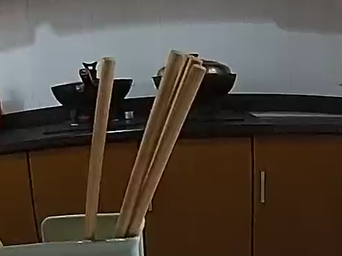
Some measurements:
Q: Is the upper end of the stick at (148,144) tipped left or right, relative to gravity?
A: Right.
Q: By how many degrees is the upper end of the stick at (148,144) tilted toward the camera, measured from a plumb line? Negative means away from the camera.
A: 19
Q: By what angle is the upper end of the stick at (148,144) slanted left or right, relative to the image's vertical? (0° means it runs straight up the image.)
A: Right by 18 degrees.
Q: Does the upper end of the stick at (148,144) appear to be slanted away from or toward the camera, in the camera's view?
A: Toward.
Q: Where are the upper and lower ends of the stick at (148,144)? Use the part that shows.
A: (180,52) and (118,236)
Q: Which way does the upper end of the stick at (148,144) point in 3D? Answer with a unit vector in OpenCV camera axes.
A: x=0.31, y=-0.89, z=-0.34
